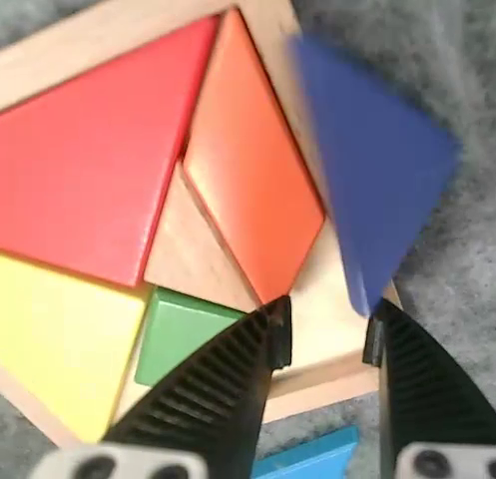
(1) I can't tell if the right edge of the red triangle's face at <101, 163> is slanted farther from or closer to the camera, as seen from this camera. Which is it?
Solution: closer
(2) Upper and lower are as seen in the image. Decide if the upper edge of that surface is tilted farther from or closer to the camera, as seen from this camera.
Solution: closer
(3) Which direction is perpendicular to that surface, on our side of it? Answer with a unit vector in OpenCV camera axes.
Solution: (-0.10, 0.50, -0.86)
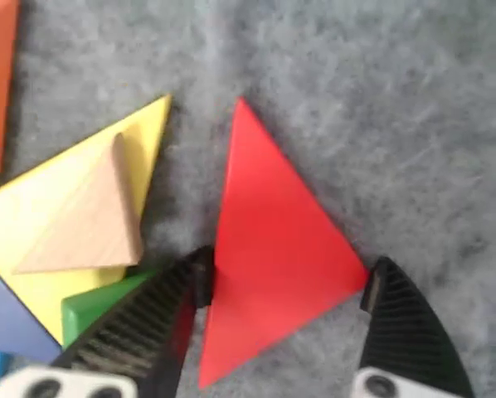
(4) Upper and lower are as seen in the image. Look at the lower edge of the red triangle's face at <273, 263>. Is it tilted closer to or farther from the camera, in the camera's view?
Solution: farther
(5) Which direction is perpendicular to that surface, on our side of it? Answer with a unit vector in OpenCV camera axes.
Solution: (0.06, 0.31, -0.95)
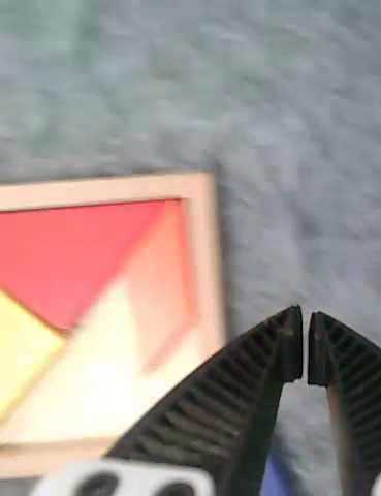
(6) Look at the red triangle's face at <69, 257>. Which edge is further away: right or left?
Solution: the left edge
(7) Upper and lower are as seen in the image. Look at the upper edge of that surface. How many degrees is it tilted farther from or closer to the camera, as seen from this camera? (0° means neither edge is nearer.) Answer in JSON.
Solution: {"direction": "closer", "degrees": 9}
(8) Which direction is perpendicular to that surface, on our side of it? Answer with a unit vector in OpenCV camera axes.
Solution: (-0.21, 0.13, -0.97)
